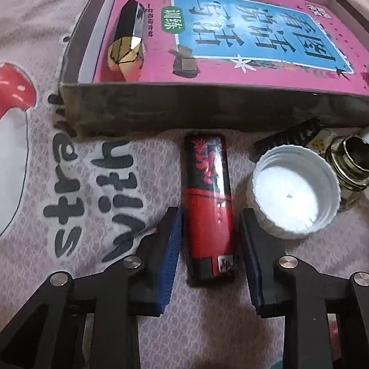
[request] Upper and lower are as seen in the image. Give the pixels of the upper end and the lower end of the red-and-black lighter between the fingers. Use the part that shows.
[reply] x=204, y=132 and x=214, y=284
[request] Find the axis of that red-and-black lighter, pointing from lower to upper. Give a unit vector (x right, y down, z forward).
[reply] x=-0.03, y=-0.95, z=0.32
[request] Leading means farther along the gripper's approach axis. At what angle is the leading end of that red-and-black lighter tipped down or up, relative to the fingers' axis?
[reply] up by 48 degrees
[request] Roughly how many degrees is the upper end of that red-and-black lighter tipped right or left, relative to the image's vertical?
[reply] left by 4 degrees
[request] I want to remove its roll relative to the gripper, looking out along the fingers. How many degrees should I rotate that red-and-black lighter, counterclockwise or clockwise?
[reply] turn it clockwise by 5 degrees
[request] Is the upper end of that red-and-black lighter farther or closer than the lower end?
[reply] farther
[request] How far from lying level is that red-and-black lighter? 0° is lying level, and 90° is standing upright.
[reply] 1 degree
